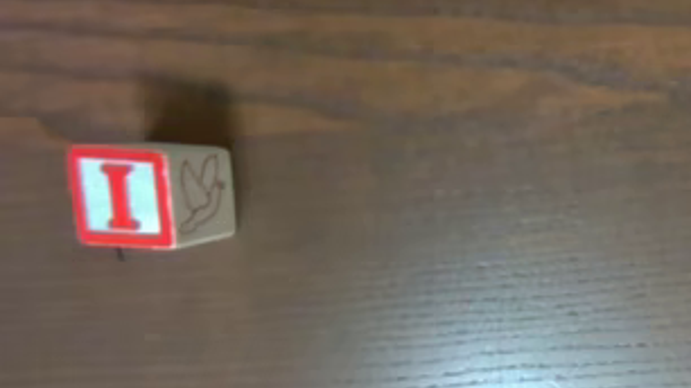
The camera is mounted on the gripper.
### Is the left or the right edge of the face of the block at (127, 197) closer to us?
right

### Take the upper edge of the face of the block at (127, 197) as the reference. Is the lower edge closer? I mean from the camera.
no

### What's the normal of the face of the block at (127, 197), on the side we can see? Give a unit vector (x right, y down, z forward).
x=-0.46, y=0.11, z=-0.88

